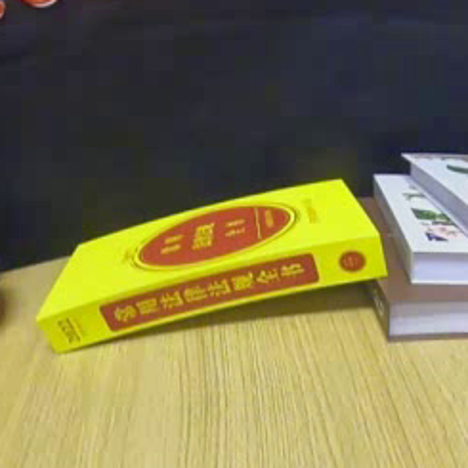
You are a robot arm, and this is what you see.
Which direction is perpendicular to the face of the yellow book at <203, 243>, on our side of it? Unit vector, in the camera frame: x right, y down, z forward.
[-0.27, -0.89, -0.36]
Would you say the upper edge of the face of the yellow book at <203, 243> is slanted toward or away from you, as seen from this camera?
away from me
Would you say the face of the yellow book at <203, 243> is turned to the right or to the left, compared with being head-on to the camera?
to the left
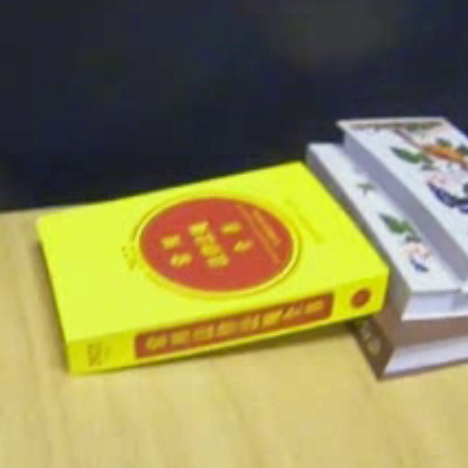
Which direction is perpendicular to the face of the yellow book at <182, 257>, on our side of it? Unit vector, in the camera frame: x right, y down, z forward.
[0.01, -0.80, -0.59]
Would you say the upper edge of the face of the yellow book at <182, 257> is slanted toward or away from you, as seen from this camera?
away from me
